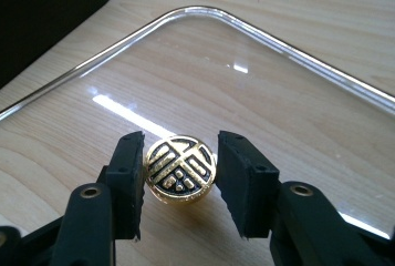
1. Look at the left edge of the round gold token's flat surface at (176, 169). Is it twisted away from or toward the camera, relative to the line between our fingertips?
Away from the camera
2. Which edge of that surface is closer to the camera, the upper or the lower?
The lower edge
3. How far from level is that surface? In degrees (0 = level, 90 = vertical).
15°
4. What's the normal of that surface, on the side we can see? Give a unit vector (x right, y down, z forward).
(-0.02, -0.29, -0.96)
